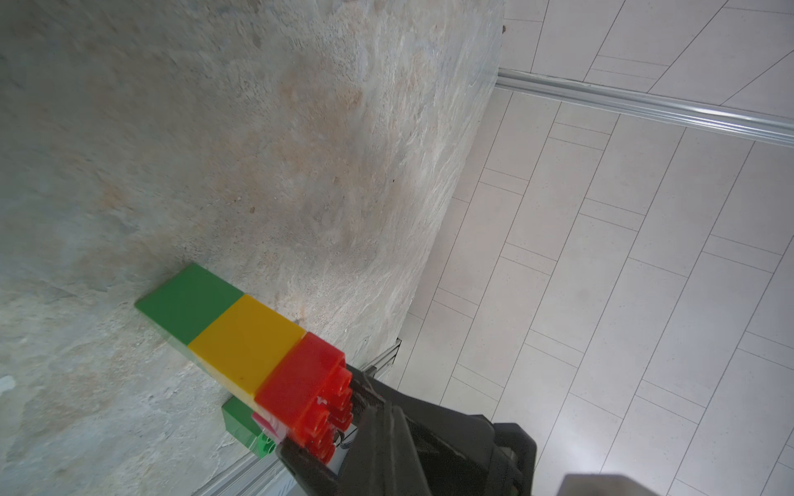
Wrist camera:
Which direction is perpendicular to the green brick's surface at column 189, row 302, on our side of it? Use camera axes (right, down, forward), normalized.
[0.09, -0.71, -0.70]
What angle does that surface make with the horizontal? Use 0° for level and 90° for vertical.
88°
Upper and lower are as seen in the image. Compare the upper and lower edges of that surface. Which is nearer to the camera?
Lower
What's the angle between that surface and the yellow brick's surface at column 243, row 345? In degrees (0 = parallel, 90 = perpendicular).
1°
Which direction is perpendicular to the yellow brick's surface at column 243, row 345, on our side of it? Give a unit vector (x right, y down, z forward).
[0.12, -0.70, -0.70]
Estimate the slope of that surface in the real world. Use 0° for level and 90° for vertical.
87°
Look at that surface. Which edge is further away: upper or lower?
Upper
